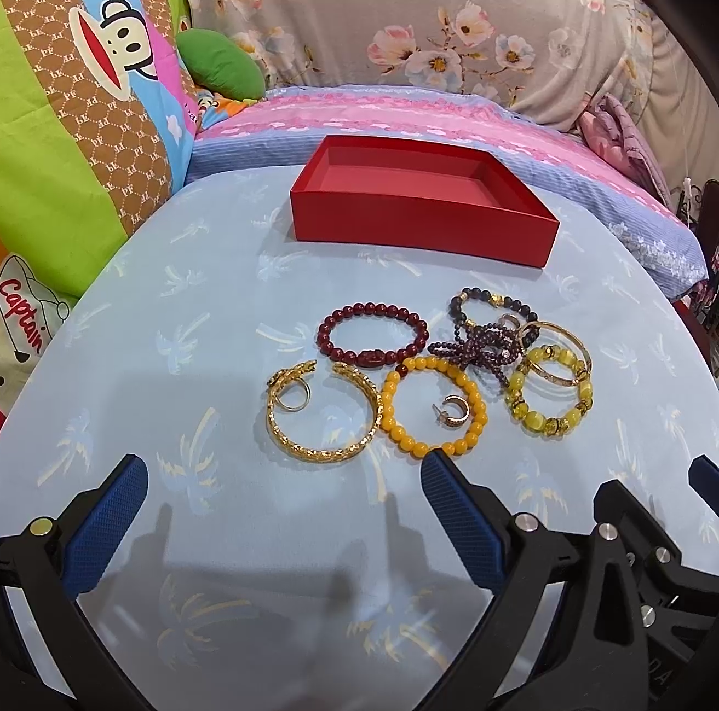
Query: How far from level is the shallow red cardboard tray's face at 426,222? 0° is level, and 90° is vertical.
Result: 89 degrees.
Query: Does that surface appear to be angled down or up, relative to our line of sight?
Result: Down.
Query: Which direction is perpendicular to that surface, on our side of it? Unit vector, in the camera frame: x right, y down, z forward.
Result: (-0.04, 0.76, -0.64)
